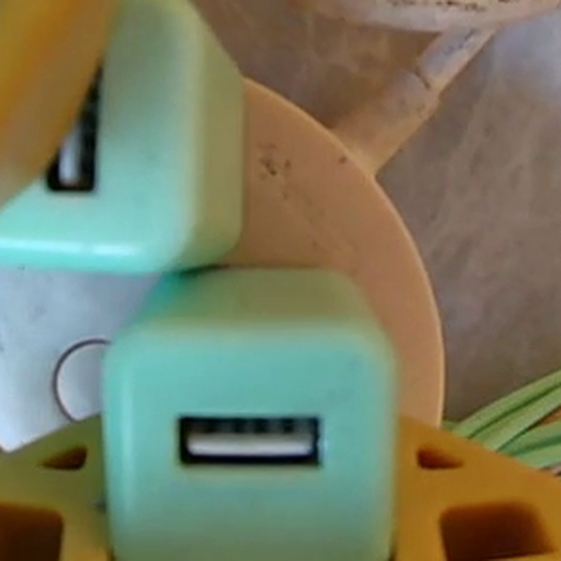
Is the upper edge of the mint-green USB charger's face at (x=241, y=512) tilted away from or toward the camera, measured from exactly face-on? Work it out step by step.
Normal (right, down, forward): [0.02, 0.11, -0.99]
Result: Toward the camera
